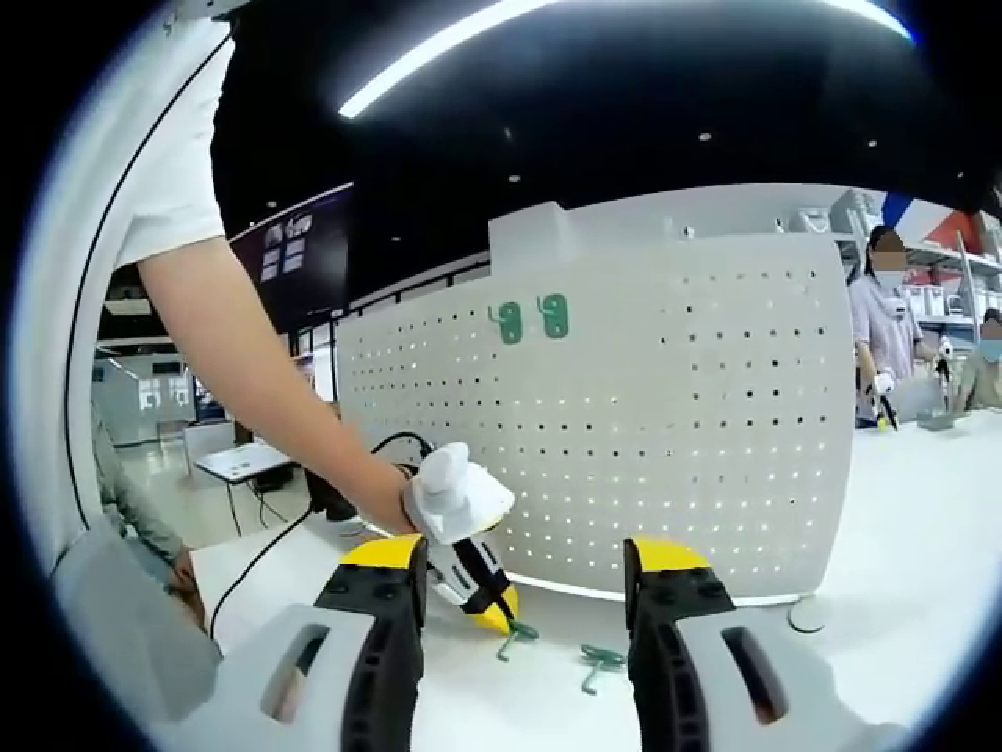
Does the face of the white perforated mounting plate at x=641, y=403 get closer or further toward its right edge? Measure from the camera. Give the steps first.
Normal (right, down, forward): [-0.53, 0.05, -0.85]
Result: Closer
